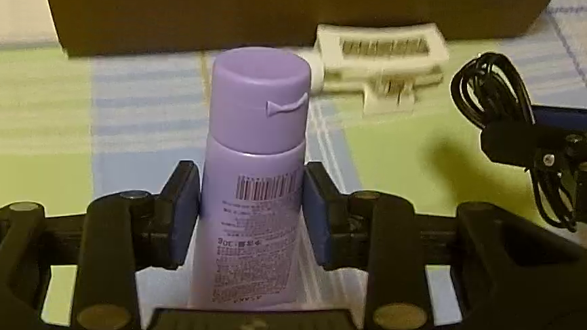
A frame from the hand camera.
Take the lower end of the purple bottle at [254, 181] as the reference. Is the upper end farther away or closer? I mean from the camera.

Closer.

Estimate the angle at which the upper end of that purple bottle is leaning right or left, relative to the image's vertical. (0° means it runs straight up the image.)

Right by 6 deg.

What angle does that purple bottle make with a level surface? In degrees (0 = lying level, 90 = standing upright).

43 deg.

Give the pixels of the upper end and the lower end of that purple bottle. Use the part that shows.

[267, 47] and [240, 313]

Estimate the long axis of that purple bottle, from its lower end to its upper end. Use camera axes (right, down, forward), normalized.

[0.11, -0.94, -0.34]

